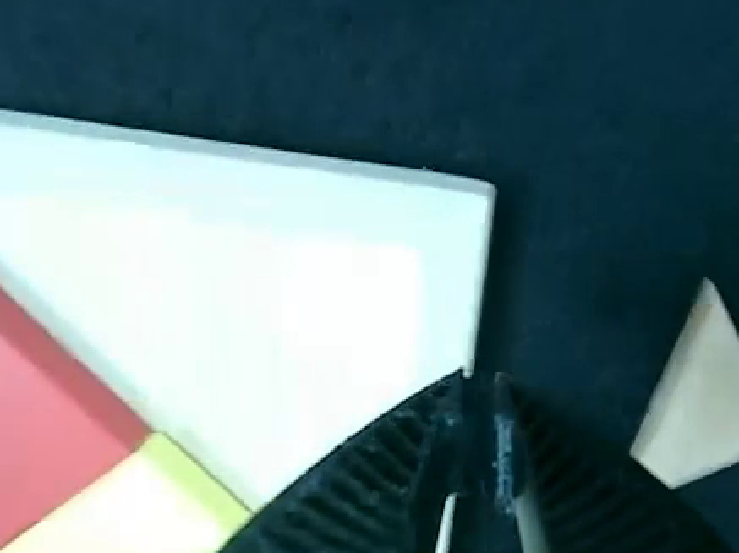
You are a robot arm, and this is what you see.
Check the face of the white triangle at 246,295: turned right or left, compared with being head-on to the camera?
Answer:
left
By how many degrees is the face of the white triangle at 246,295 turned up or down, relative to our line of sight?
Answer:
25 degrees down
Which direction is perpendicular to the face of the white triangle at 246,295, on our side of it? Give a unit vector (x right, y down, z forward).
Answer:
x=-0.22, y=0.38, z=-0.90
